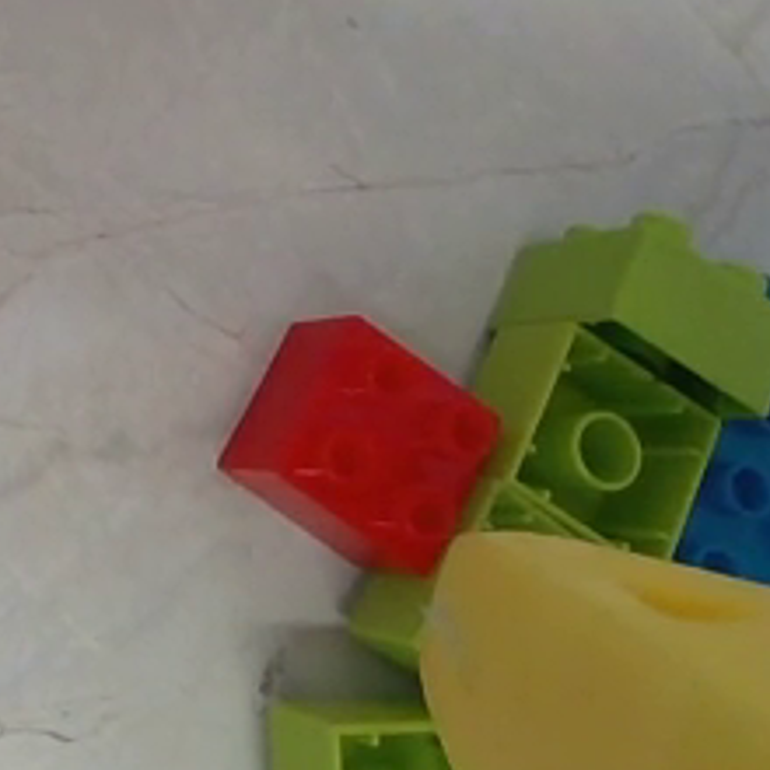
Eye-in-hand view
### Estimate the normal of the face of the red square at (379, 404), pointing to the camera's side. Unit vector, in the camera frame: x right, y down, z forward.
(0.54, -0.04, -0.84)

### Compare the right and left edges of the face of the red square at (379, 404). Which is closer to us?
left

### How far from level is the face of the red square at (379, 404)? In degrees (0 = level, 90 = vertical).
2 degrees

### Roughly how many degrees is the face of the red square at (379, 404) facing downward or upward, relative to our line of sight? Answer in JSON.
{"direction": "up", "degrees": 2}

